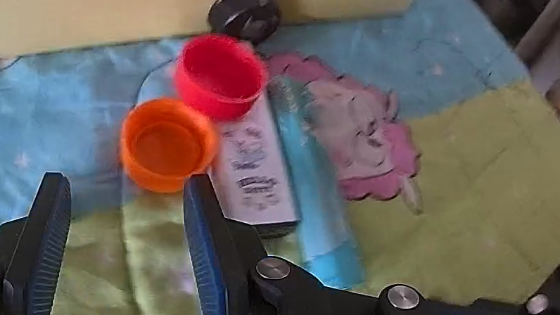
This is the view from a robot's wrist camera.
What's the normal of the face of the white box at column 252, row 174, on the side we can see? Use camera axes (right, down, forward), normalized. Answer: x=0.40, y=-0.46, z=-0.79
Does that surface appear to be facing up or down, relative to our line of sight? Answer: Up
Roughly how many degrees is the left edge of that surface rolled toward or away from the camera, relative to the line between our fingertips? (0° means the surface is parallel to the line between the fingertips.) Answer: Toward the camera by 6°
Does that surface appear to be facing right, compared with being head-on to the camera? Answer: Yep
